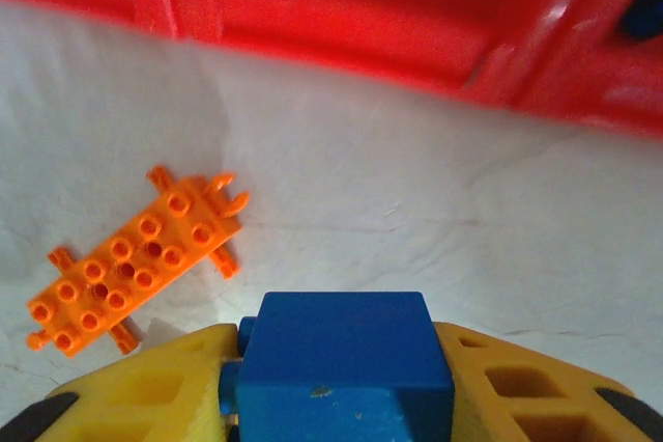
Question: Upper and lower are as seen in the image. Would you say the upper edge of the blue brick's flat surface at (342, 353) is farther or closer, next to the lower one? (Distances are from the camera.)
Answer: Farther

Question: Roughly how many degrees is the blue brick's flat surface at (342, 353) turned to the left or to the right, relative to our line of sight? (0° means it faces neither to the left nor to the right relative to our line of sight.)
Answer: 3° to the right

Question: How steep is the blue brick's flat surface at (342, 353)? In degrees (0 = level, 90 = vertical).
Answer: 77°

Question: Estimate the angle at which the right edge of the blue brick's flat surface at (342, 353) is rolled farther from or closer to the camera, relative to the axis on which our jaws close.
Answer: 2° farther from the camera

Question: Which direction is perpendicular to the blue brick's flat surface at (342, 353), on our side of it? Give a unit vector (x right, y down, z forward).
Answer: [0.02, -0.92, -0.40]

